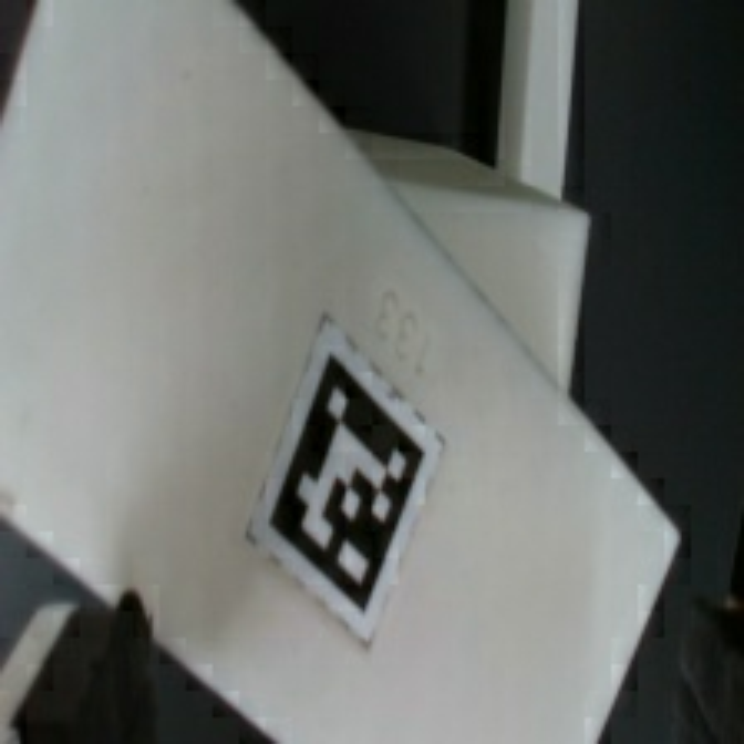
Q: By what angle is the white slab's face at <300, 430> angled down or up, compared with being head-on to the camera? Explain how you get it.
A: Normal (right, down, forward): x=0.16, y=0.23, z=-0.96
Result: down by 17°
